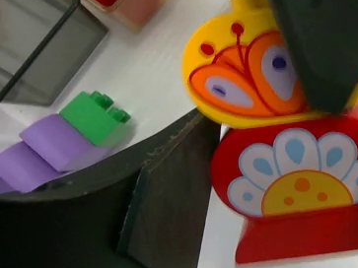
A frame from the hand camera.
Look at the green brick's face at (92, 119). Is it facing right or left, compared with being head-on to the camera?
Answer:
left
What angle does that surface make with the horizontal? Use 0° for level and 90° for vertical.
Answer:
5 degrees
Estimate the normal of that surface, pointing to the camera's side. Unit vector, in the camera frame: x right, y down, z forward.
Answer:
(-0.11, -0.08, -0.99)
